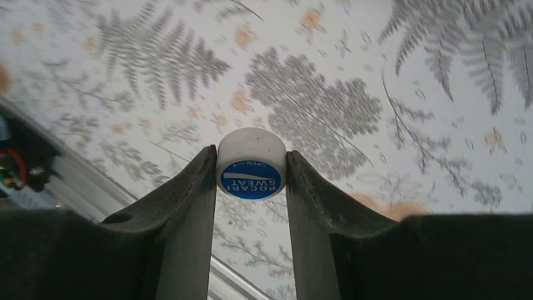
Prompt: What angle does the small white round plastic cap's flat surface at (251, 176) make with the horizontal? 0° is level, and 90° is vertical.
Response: 30°

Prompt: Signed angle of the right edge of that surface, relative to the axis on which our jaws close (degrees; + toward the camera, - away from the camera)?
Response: 1

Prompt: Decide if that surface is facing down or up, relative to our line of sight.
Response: down

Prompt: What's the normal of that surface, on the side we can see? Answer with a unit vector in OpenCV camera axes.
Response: (0.01, 0.64, -0.76)

